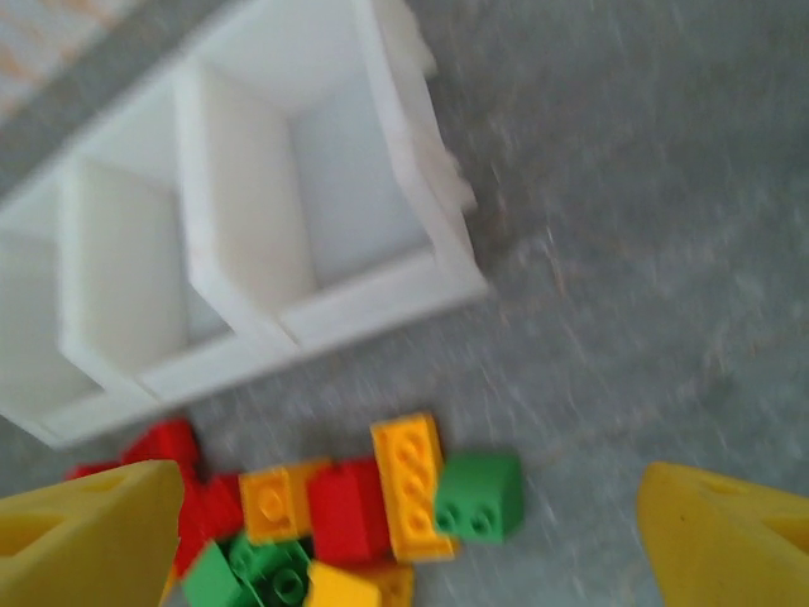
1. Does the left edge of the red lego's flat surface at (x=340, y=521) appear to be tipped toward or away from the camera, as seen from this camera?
away
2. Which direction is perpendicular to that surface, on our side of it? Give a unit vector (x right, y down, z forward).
(-0.46, -0.11, -0.88)
